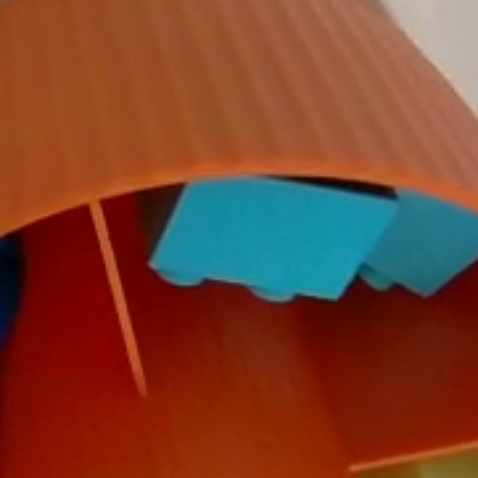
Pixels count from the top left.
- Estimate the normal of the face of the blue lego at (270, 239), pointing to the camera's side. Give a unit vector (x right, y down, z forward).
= [0.21, 0.62, -0.75]
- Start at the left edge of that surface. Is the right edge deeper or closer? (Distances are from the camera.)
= Deeper.
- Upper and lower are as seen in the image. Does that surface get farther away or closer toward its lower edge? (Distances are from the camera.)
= Farther away.
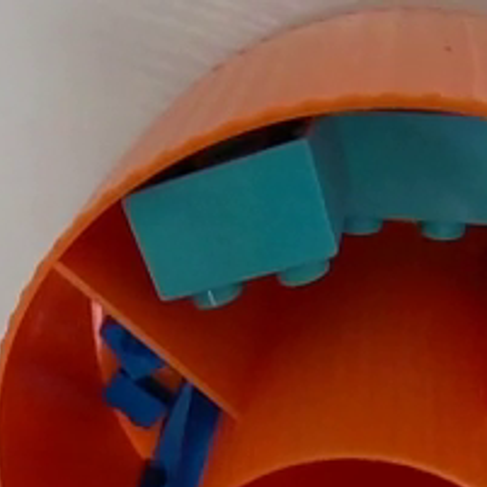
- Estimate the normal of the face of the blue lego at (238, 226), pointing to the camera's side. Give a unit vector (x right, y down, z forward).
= [-0.11, 0.38, -0.92]
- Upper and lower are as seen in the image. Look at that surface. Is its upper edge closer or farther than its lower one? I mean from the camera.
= Closer.
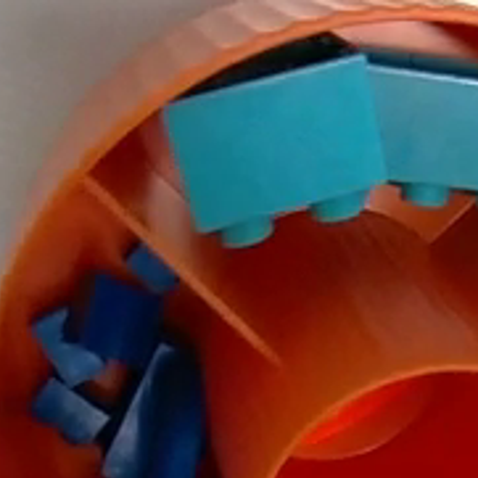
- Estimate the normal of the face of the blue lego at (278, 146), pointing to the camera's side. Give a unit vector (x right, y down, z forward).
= [0.14, 0.26, -0.95]
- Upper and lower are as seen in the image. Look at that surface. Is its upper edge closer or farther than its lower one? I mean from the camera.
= Closer.
